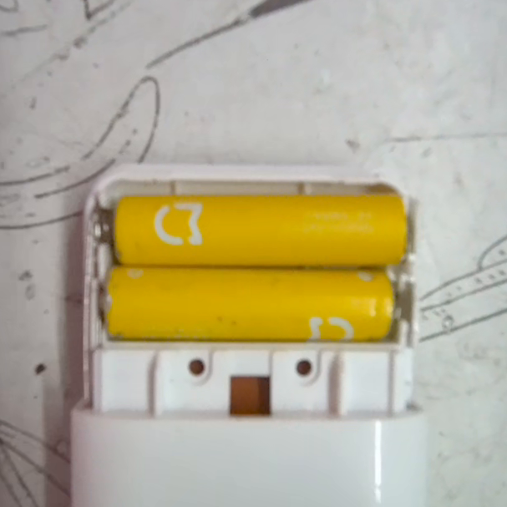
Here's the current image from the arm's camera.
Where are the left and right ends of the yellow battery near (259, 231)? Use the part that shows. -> (113, 230) and (406, 233)
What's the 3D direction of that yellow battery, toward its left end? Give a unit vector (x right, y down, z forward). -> x=-1.00, y=-0.01, z=-0.03
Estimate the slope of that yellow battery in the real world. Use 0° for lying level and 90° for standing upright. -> 2 degrees
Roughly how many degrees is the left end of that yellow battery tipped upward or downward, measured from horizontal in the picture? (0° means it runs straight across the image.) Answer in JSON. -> {"direction": "up", "degrees": 1}
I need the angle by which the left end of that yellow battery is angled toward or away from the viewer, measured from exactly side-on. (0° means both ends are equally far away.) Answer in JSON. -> {"direction": "toward", "degrees": 3}
